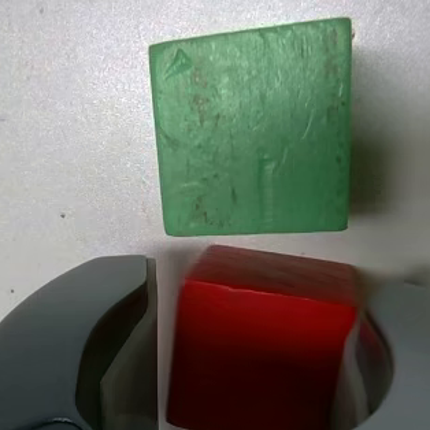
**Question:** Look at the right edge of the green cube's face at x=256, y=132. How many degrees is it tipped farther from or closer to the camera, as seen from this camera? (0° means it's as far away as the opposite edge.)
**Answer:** closer to the camera by 6°

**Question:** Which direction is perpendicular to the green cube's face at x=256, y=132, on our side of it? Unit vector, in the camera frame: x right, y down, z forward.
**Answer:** [-0.17, 0.18, -0.97]

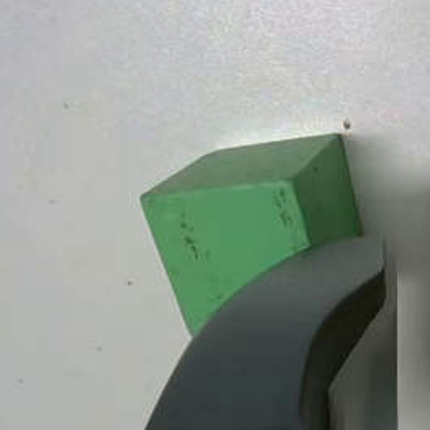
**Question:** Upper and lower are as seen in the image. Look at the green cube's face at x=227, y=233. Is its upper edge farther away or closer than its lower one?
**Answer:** closer

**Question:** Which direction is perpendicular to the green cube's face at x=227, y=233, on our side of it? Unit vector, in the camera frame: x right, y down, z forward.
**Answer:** [-0.44, 0.38, -0.81]

